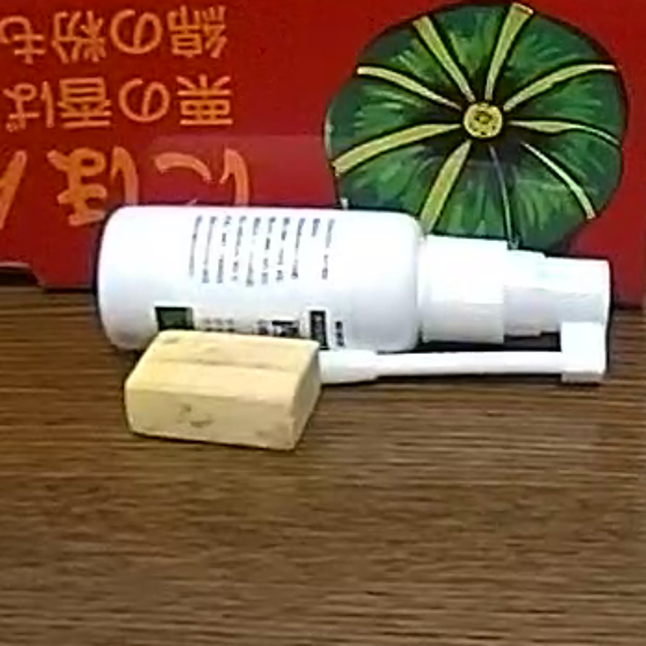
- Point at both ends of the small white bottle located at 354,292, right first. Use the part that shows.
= 609,339 and 98,251
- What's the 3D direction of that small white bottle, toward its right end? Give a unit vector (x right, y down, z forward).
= x=0.99, y=0.17, z=0.01
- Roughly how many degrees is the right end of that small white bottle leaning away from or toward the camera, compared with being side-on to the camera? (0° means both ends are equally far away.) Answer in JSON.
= {"direction": "away", "degrees": 2}
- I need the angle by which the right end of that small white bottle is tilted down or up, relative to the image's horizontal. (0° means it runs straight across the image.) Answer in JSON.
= {"direction": "down", "degrees": 10}
